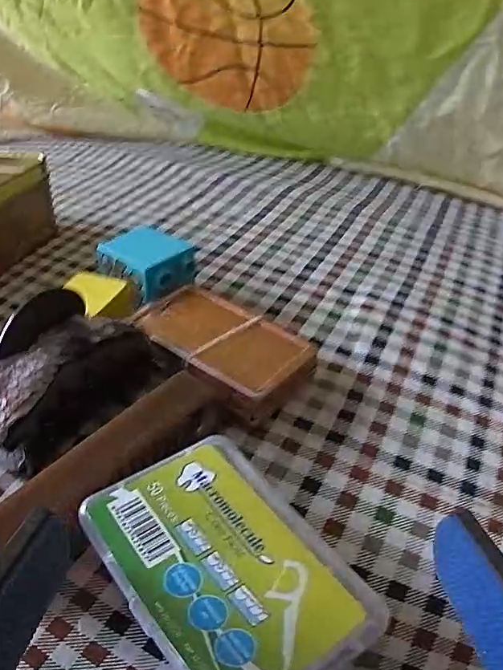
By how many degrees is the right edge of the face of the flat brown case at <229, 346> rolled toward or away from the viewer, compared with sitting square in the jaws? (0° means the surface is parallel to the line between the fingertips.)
3 degrees away from the viewer
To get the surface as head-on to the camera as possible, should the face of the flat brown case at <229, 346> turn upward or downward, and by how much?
turn it 51 degrees downward
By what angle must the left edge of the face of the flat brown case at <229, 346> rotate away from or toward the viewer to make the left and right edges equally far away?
turn it 2 degrees away from the viewer
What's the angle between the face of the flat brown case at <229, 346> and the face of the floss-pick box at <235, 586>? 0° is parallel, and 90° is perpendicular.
2 degrees
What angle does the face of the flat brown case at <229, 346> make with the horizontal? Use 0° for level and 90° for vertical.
2 degrees
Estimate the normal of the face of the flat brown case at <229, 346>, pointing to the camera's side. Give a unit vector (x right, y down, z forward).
[0.05, -0.79, -0.61]
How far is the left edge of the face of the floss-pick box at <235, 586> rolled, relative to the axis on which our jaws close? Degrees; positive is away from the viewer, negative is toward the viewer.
-1
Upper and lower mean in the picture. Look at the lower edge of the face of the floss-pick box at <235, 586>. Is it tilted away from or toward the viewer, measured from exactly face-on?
toward the viewer
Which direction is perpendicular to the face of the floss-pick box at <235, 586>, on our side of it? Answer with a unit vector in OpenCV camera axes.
[0.02, -0.77, -0.63]
